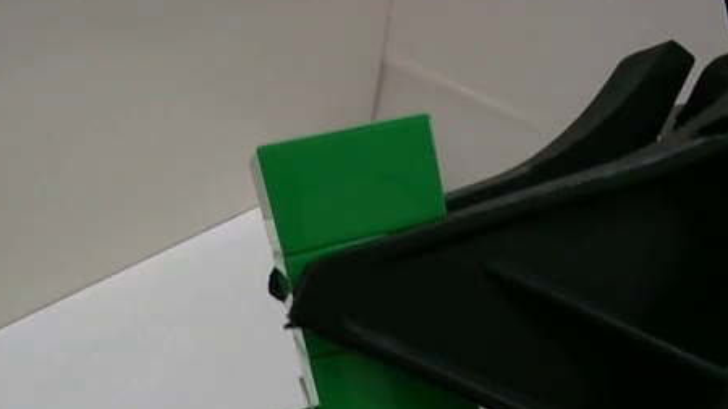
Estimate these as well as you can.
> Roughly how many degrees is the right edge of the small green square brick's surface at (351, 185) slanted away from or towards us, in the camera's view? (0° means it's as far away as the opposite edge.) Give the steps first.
Normal (right, down, forward): (0.09, -0.08, -0.99)
Result: Away by 4 degrees
